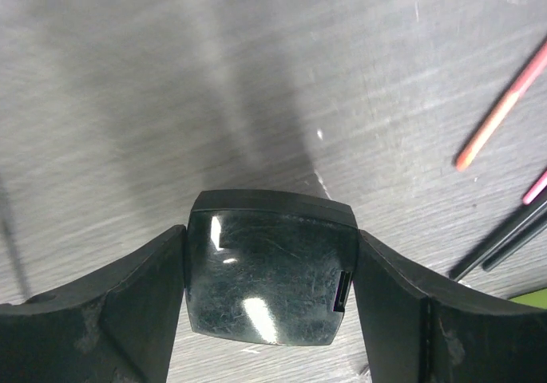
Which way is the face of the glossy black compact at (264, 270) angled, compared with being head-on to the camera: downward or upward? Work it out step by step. Normal (right, down, forward): (-0.01, 0.36, -0.93)
Result: Down.
